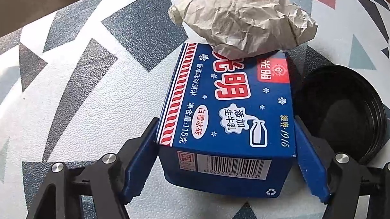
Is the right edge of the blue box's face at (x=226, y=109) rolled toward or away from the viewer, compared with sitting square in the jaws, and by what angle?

0°

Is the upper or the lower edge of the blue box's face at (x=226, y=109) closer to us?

the lower edge

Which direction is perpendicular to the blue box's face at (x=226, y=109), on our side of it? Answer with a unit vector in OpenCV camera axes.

[-0.10, -0.51, -0.86]

